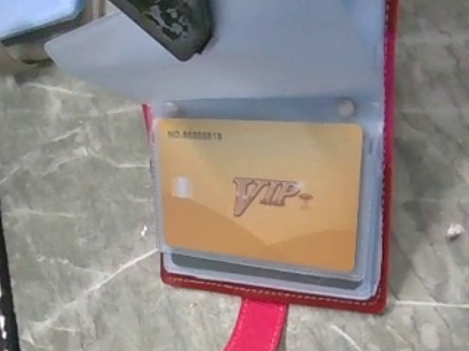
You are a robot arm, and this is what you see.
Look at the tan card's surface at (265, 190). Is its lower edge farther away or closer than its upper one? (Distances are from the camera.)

farther away

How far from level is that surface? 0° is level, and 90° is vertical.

27 degrees

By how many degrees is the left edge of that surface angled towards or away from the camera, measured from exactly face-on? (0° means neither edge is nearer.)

25 degrees away

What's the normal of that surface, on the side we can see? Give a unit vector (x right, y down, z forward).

x=-0.45, y=0.18, z=-0.87

